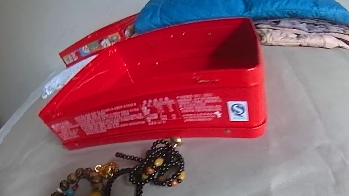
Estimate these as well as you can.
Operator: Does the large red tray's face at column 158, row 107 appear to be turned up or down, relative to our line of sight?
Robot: Down
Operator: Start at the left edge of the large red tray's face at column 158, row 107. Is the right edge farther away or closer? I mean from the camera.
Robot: Closer
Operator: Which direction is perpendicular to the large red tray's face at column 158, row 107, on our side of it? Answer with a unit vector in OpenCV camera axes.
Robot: x=-0.24, y=0.52, z=-0.82
